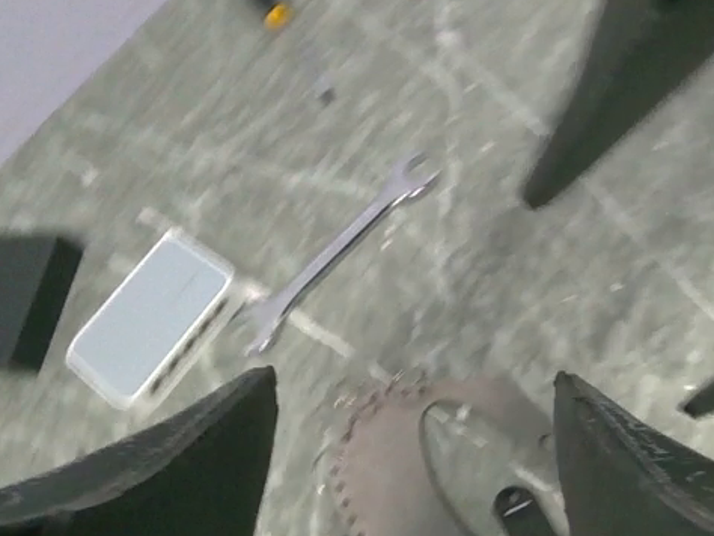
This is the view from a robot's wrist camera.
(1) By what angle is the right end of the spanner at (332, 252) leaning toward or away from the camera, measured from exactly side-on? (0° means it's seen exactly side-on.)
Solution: 6° away
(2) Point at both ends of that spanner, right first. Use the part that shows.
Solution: (427, 161) and (236, 345)
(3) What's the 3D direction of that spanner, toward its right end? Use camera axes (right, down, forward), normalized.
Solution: (0.71, -0.70, 0.11)
